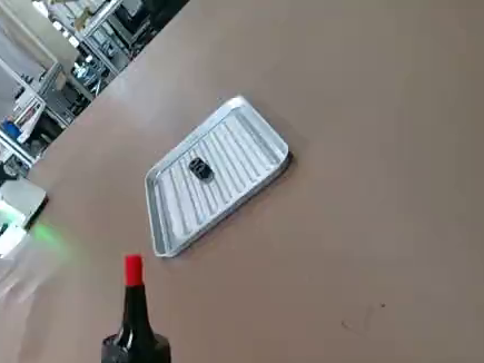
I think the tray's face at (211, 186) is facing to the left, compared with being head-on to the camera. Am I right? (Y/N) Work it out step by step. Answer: Normal (right, down, forward): [-0.57, -0.67, -0.48]
Result: Y
